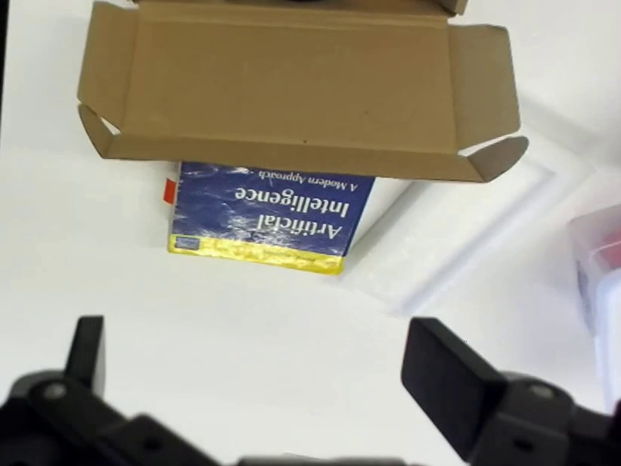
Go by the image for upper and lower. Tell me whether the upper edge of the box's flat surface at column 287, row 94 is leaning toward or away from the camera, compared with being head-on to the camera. Away.
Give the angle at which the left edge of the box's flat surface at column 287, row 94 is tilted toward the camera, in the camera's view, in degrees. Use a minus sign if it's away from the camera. 12
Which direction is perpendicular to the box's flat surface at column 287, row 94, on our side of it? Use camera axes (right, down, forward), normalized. x=0.22, y=-0.41, z=-0.89
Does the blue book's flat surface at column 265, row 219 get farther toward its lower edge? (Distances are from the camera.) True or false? True.
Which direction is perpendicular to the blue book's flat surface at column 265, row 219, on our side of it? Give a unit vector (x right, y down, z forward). x=0.12, y=0.61, z=-0.78
